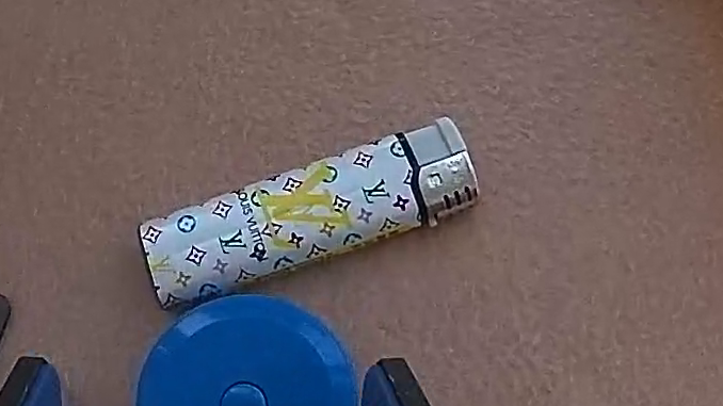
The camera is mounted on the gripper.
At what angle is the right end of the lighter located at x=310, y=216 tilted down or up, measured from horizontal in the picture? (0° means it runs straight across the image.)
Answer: up by 20°
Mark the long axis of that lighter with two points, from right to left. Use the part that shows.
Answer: x=471, y=157 and x=148, y=272
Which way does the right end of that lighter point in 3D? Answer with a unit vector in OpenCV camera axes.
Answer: (0.93, -0.33, 0.14)
